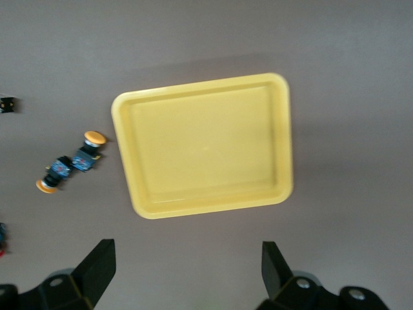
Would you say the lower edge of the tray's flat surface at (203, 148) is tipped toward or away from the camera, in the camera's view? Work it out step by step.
Normal (right, down, forward): (0.01, 0.28, -0.96)
Result: away
